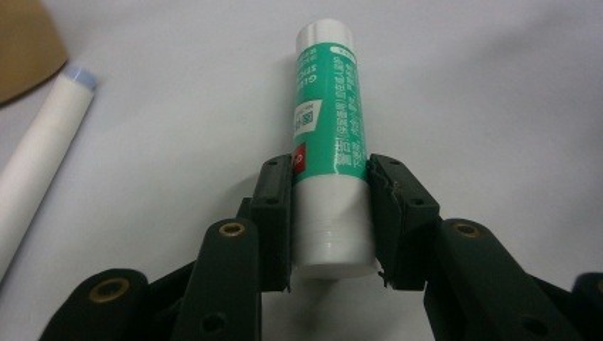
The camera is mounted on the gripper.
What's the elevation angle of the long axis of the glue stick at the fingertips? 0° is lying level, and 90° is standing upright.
1 degree

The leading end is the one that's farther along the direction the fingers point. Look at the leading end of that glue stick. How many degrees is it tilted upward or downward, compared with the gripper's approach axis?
47 degrees up

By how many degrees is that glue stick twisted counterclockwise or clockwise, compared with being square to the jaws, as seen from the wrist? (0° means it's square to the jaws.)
1 degree CCW

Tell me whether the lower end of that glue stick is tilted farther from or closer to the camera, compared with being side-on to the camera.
Closer

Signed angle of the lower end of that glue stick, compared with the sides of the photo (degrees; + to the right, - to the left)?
4

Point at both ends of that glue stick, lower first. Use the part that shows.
x=338, y=277 and x=321, y=19

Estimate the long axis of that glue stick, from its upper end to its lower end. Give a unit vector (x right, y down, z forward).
x=0.02, y=0.90, z=-0.43

